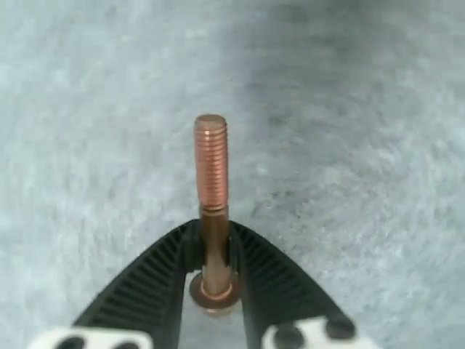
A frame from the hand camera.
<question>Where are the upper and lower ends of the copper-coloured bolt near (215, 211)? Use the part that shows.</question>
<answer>(211, 115) and (218, 314)</answer>
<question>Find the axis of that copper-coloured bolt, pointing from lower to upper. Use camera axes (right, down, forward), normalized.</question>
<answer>x=-0.01, y=-0.90, z=-0.44</answer>
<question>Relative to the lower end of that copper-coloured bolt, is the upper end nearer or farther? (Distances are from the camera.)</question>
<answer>nearer</answer>
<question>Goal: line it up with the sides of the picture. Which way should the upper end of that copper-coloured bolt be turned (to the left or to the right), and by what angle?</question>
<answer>turn it to the right by 2 degrees</answer>
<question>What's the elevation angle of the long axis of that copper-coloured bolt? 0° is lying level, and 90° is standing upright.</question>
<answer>6 degrees</answer>
